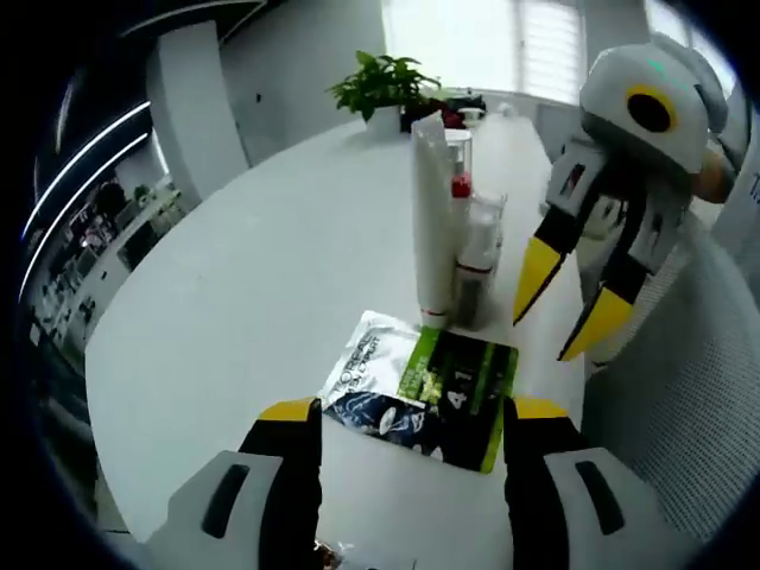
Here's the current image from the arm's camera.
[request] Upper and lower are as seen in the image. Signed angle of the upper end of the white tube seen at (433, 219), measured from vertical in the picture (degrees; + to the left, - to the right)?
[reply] 1
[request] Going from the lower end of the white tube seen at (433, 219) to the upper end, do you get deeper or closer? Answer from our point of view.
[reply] Closer.
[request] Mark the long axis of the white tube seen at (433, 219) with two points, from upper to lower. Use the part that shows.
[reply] (428, 112) and (434, 327)
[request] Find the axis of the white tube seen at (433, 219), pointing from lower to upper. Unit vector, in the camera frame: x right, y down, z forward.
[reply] (-0.16, -0.70, -0.70)
